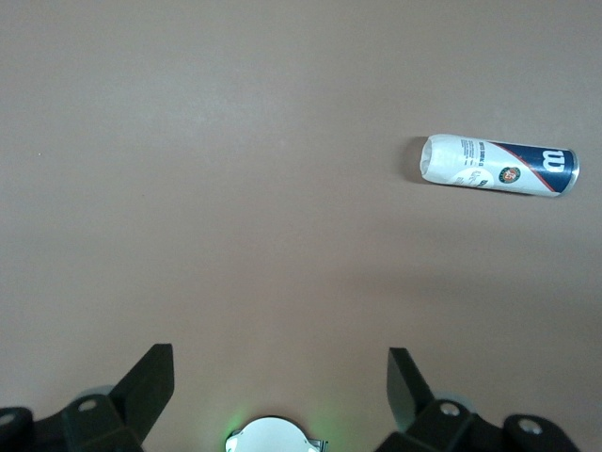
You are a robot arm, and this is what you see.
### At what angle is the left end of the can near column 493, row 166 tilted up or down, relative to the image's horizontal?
up by 8°

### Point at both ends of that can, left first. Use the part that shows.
column 421, row 156 and column 577, row 177

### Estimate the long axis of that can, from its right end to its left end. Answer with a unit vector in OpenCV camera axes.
(-0.99, -0.14, 0.07)

